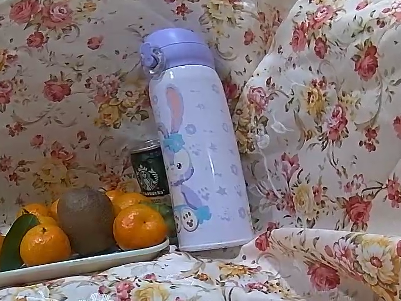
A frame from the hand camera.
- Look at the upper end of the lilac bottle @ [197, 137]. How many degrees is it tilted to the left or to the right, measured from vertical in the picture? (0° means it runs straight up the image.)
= Left by 13°.
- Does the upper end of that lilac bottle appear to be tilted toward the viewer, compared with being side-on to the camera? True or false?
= False.
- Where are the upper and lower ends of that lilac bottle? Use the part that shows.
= [167, 28] and [218, 249]
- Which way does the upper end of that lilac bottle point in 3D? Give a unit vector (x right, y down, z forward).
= [-0.18, -0.97, 0.19]
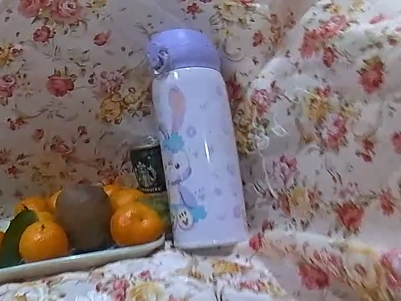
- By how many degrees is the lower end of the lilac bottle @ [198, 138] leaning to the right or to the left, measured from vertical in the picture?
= Right by 8°.
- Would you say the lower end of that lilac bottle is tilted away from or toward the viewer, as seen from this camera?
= Toward.
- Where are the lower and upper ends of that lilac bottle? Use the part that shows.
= [210, 251] and [181, 28]
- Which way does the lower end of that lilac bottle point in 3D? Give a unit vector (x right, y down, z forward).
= [0.11, 0.98, -0.16]
